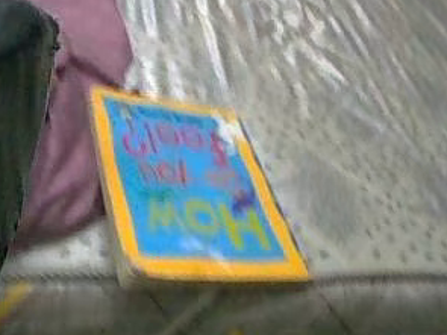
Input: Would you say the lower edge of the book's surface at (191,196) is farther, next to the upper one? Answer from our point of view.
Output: Nope.
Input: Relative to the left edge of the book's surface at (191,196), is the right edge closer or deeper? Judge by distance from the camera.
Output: Deeper.
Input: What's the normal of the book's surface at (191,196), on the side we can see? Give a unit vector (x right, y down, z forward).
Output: [0.48, -0.65, -0.60]
